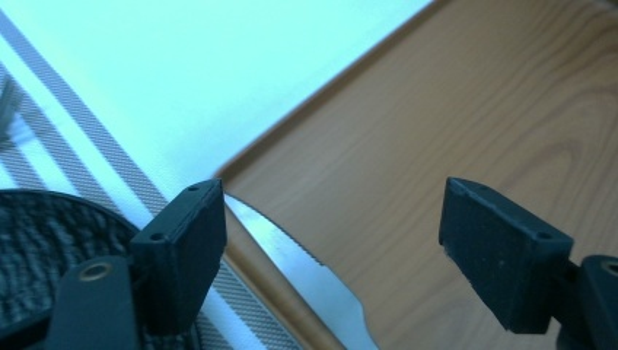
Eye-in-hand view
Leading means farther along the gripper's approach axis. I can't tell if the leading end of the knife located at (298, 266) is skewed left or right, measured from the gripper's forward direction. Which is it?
Left.
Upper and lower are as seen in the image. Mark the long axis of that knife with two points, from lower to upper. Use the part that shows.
(376, 348) and (228, 193)
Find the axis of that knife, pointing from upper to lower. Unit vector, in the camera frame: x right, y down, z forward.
x=0.71, y=0.66, z=-0.26
